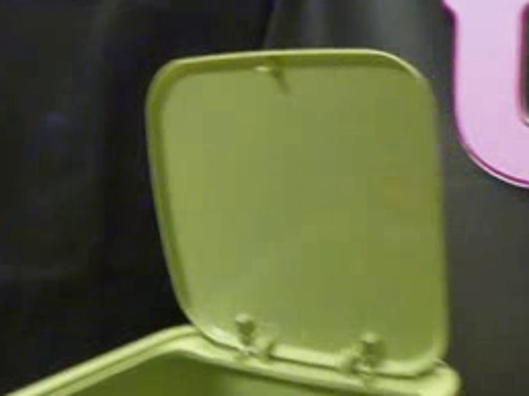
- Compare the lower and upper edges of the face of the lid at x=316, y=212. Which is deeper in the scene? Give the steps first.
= Normal (right, down, forward): [-0.55, 0.30, -0.78]
Result: Lower.
